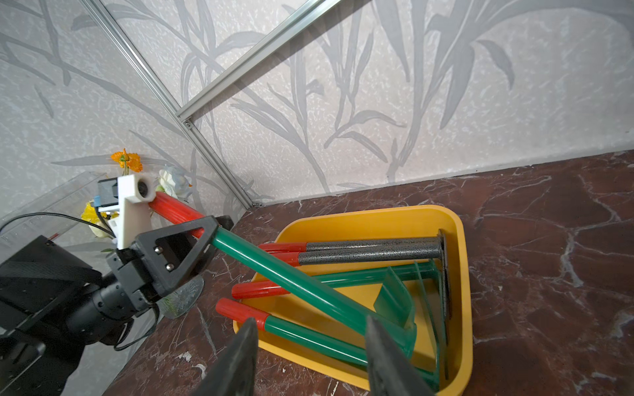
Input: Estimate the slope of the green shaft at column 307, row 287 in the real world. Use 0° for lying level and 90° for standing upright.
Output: 36 degrees
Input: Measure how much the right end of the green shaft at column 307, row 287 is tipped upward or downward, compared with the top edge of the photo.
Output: downward by 28 degrees
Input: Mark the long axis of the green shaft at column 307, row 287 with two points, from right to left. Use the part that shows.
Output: column 414, row 344 and column 212, row 236
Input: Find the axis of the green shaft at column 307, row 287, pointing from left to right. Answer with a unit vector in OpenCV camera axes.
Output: x=0.91, y=0.36, z=-0.20
